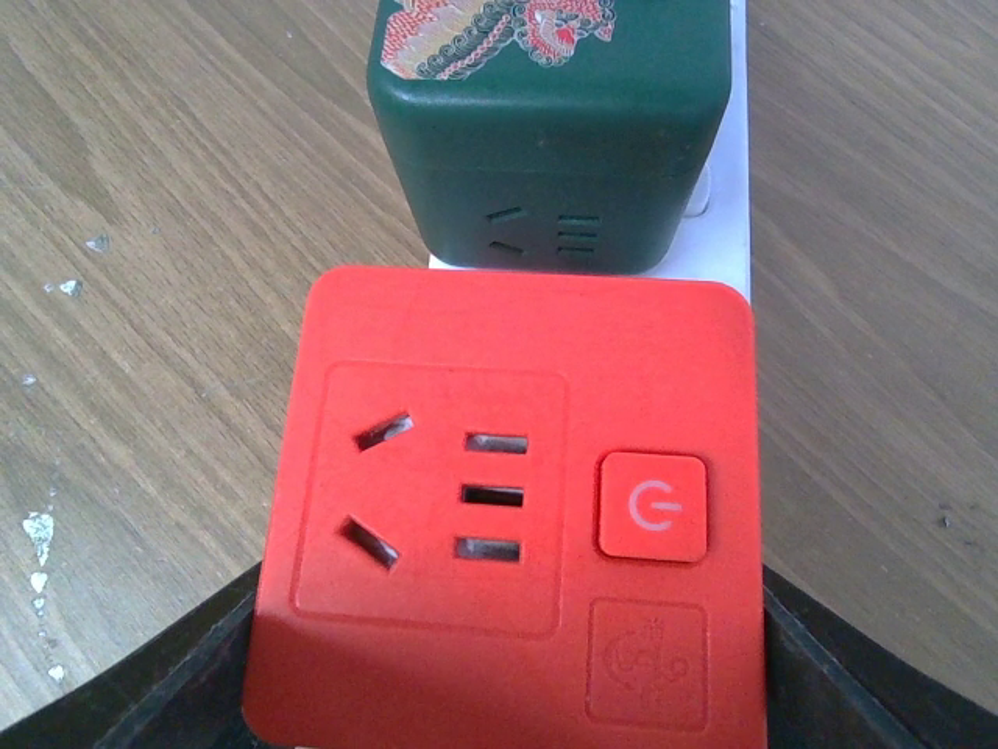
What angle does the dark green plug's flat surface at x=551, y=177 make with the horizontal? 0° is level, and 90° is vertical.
89°.

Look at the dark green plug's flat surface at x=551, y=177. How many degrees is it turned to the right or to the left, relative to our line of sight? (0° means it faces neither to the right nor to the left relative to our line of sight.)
Left by 4°.

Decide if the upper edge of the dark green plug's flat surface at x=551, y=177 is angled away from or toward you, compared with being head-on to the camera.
Toward.

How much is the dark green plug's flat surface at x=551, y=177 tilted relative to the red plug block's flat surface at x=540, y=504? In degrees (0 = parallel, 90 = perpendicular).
89°.

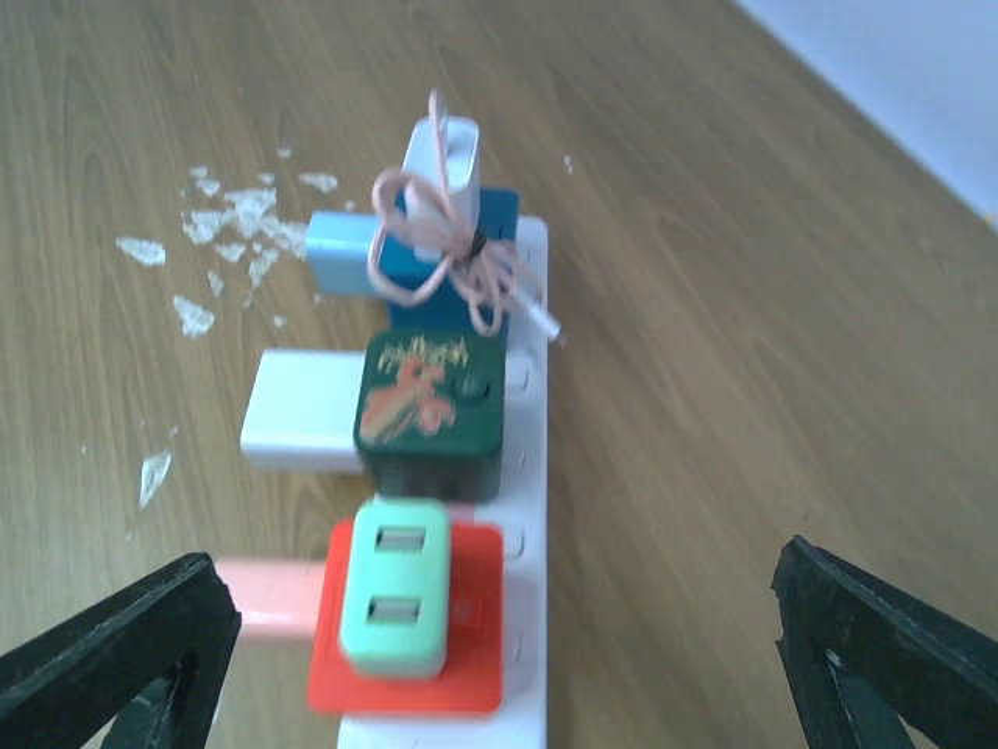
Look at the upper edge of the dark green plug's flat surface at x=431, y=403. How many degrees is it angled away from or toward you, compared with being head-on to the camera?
Away by 27°.

